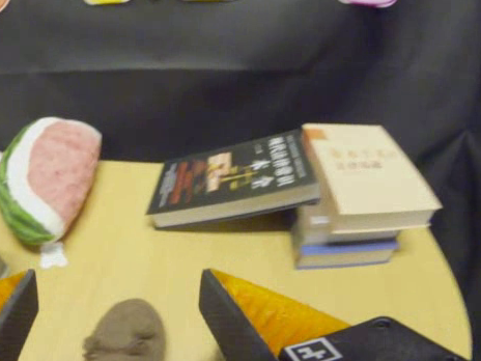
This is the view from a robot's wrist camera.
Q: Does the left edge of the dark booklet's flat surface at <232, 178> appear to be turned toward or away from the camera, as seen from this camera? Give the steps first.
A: Normal (right, down, forward): x=-0.27, y=-0.74, z=-0.61
Result: away
